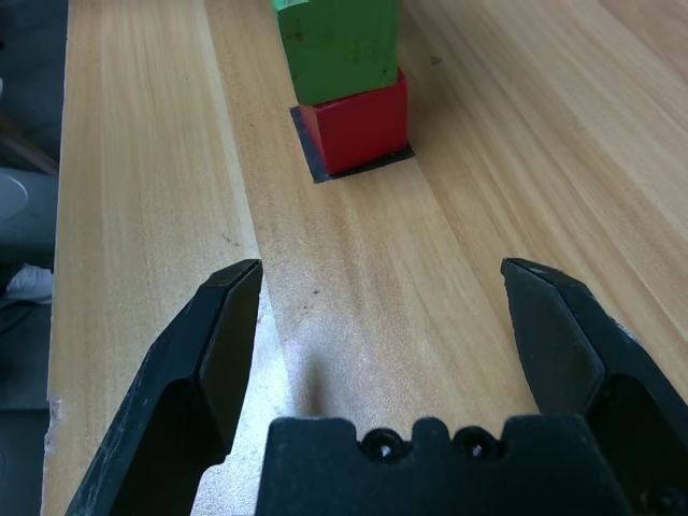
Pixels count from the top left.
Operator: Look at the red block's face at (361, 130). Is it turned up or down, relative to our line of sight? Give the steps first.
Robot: Normal (right, down, forward): [0.33, 0.80, -0.50]
Result: Down
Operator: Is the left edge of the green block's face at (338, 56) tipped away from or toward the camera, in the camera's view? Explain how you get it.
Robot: Normal (right, down, forward): [0.27, 0.82, -0.50]
Result: Toward the camera
